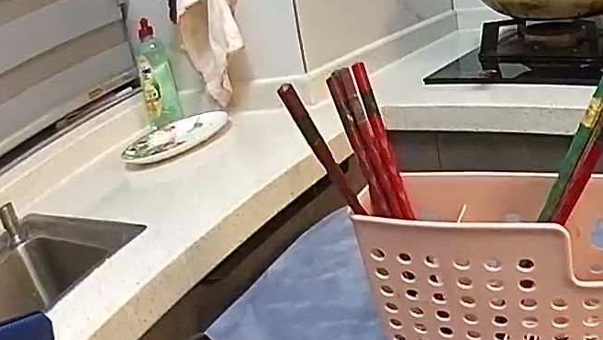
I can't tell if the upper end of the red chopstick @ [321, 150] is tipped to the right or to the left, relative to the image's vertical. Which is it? To the left.
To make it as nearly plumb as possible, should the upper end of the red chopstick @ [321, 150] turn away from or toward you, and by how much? Turn it away from me by 15°.
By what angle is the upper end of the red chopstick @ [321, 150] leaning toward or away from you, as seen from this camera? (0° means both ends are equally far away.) Toward me by 34°.
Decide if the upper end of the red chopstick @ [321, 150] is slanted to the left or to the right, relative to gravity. To the left.
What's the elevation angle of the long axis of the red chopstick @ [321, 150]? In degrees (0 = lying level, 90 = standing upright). 69°.
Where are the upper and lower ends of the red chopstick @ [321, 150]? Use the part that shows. [282, 84] and [362, 216]
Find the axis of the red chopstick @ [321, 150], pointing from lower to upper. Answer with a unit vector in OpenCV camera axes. (-0.48, -0.69, -0.55)
